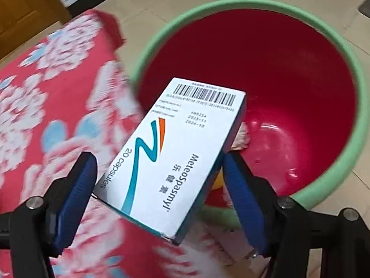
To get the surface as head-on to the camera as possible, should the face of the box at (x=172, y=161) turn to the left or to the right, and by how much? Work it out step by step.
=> Normal (right, down, forward): (-0.13, -0.49, -0.86)
Result: Turn it to the right by 11 degrees
